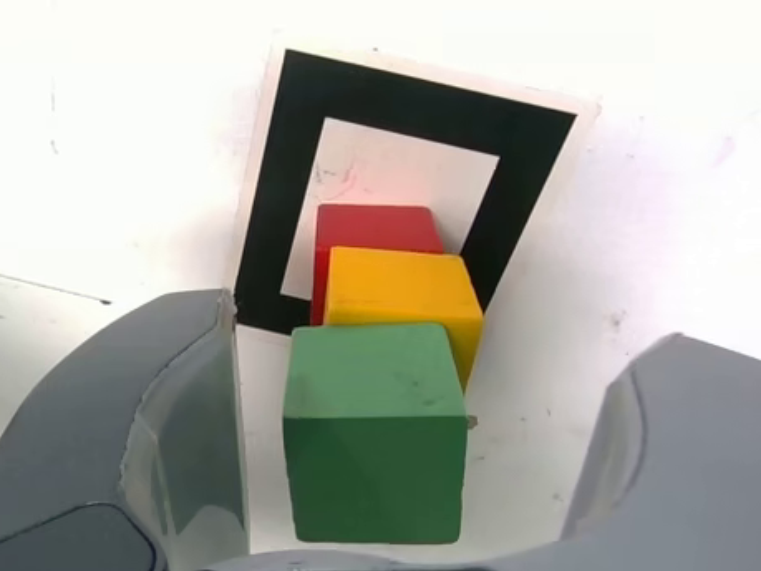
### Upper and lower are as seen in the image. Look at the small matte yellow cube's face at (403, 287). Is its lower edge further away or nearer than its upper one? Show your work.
Normal (right, down, forward): (0.10, -0.88, -0.47)
Result: Nearer.

